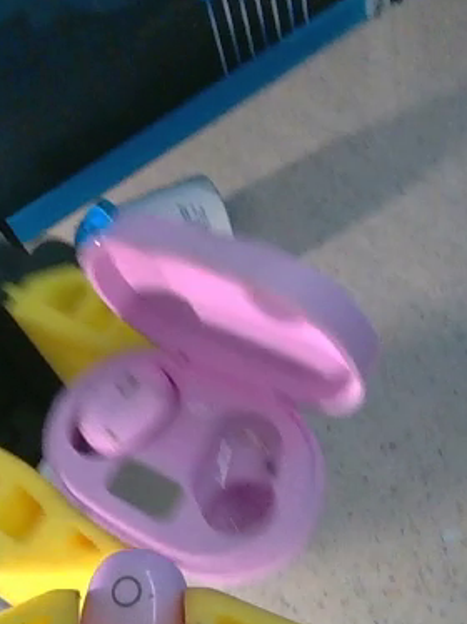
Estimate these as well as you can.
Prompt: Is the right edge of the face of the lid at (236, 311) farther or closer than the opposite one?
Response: Closer

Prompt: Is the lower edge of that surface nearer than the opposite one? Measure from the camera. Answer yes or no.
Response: No

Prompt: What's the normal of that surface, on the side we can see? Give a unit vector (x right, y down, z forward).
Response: x=-0.47, y=0.80, z=-0.37

